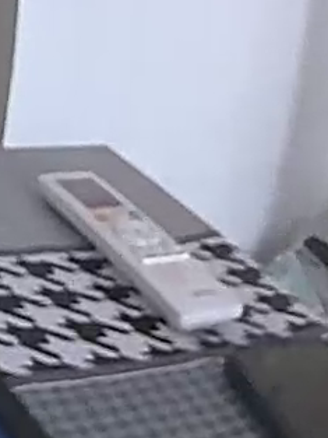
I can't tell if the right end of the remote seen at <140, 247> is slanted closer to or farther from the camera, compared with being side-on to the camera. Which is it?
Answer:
Closer to the camera.
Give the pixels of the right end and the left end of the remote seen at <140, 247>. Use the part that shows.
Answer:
<229, 330> and <47, 166>
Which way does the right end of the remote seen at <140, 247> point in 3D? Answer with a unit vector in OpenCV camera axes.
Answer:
[0.58, 0.43, -0.69]
